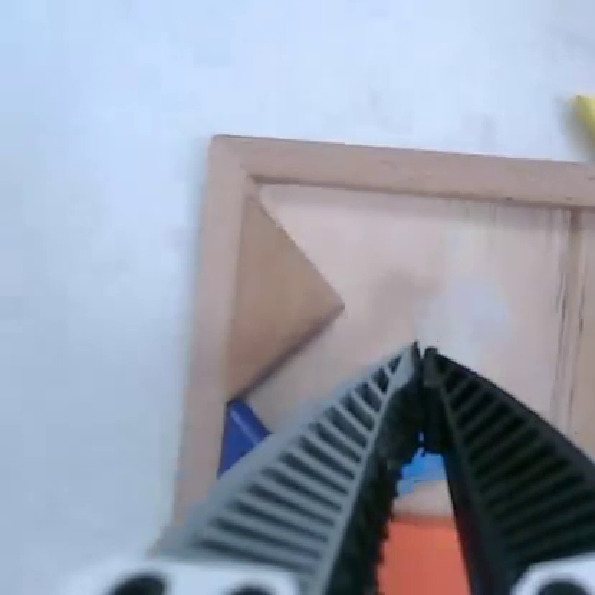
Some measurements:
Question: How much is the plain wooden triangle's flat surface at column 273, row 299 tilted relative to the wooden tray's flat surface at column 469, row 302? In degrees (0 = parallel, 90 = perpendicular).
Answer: 1 degree

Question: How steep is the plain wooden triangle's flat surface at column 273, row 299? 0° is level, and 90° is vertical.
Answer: 1 degree

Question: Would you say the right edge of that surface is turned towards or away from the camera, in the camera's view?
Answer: towards the camera

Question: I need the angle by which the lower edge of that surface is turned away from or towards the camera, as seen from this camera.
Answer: 2 degrees towards the camera

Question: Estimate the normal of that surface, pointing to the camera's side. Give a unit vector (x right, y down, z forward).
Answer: x=-0.29, y=-0.03, z=-0.96

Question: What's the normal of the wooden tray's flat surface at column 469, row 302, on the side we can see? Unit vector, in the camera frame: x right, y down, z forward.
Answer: x=-0.31, y=-0.01, z=-0.95

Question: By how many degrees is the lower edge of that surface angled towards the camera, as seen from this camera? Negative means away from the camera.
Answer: 0

